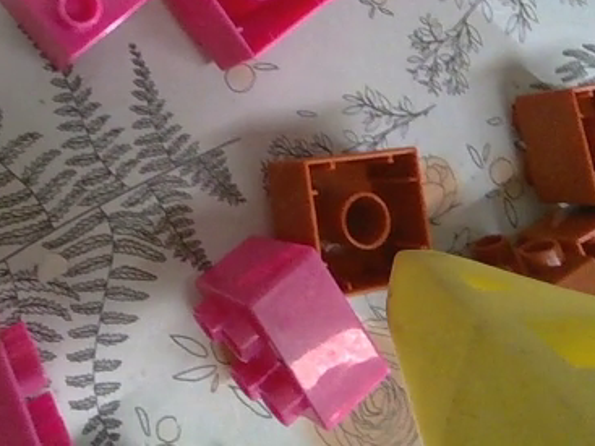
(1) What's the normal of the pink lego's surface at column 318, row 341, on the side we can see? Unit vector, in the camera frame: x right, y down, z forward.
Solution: [0.46, 0.04, -0.89]
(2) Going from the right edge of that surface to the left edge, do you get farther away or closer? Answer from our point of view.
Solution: Closer.
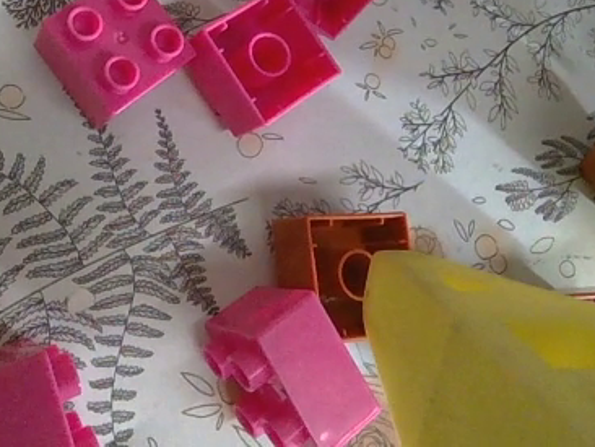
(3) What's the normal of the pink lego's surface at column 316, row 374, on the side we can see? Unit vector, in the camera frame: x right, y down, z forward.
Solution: [0.48, -0.09, -0.87]
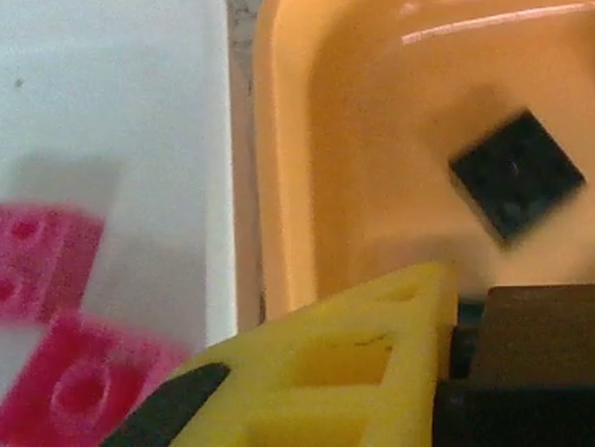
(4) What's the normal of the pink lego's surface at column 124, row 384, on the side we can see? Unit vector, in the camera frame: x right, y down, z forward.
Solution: [-0.22, -0.14, -0.96]
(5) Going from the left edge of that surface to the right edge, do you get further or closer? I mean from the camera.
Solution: Closer.
